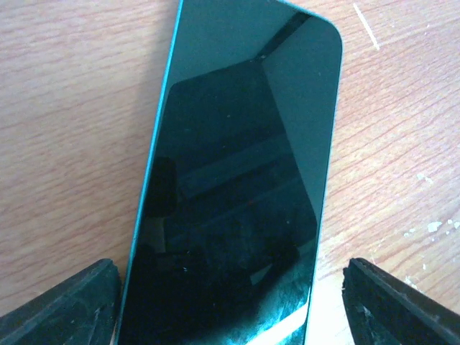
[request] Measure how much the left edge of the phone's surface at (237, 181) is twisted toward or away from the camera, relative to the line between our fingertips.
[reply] toward the camera by 18 deg
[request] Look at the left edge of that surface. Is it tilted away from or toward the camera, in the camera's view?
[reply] toward the camera
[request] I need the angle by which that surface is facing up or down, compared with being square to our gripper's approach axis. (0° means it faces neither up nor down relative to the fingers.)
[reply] up by 27 deg
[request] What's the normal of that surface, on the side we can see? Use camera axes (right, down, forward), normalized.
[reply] (0.31, -0.05, -0.95)
